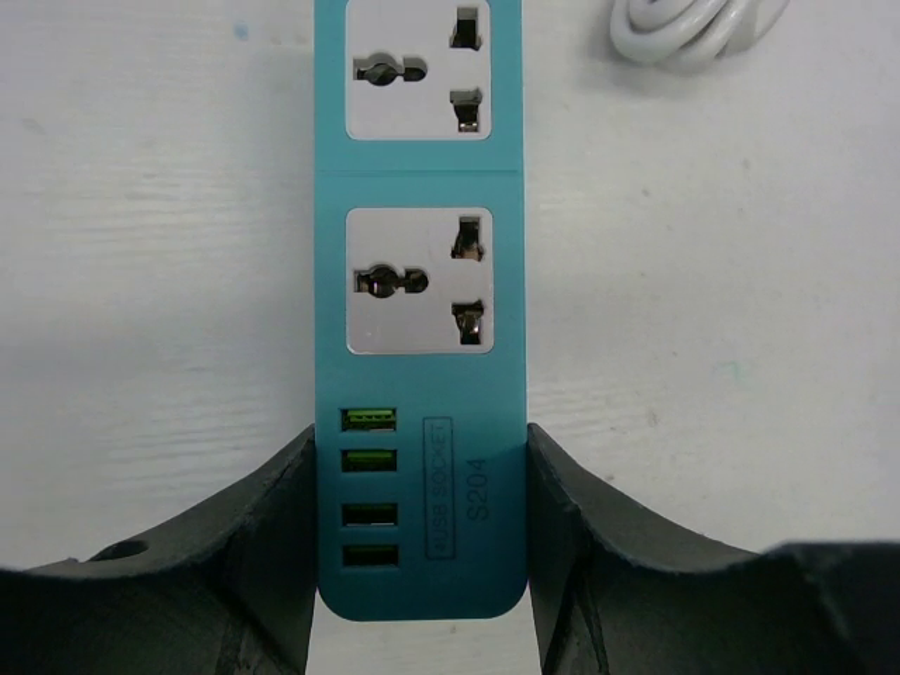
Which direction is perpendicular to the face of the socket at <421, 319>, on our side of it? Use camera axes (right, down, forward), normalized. [0.07, 0.03, -1.00]
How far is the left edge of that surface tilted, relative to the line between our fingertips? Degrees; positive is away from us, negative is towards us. -4
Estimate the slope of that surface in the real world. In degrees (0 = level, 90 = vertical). 7°.
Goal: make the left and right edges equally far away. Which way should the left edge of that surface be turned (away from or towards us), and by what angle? Turn it 1° away from us.
